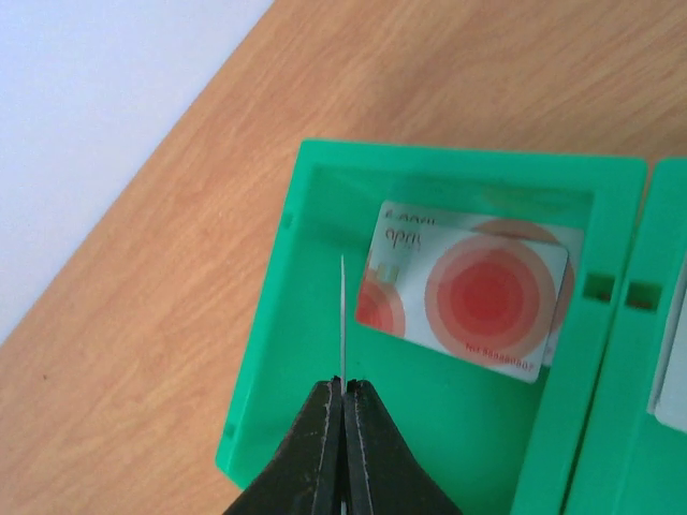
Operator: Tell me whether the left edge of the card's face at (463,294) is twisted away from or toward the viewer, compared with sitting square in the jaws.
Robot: Away
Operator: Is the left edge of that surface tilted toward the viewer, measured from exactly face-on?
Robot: No
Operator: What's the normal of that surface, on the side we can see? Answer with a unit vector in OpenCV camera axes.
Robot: (-0.56, -0.12, -0.82)
